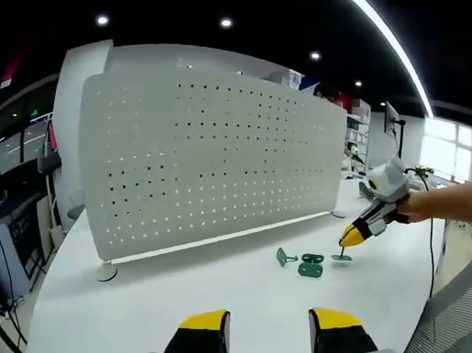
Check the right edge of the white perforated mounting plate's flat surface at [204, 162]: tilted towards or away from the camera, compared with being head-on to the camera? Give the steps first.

Normal (right, down, forward): [0.44, 0.17, -0.88]
Result: Away

